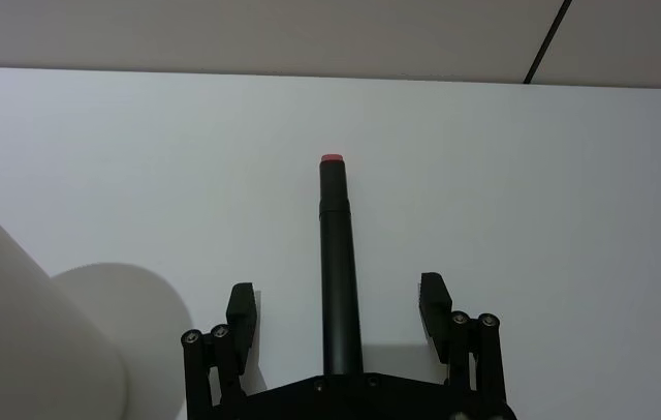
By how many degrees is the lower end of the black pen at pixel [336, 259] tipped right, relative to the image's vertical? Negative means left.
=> 3
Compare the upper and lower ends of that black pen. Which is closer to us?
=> lower
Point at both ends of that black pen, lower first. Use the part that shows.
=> [343, 374] and [331, 154]
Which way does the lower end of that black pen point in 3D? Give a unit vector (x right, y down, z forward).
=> (0.04, 0.83, -0.56)
